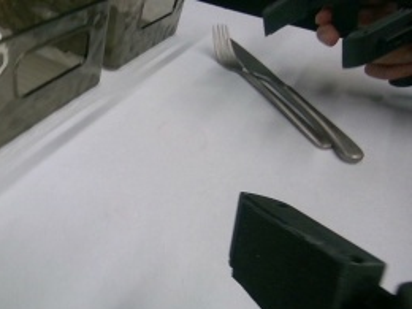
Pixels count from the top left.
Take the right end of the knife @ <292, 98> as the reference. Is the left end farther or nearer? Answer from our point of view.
farther
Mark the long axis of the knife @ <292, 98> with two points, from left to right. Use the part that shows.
<228, 44> and <363, 158>
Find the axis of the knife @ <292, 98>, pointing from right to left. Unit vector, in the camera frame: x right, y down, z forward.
[-0.43, -0.64, 0.63]
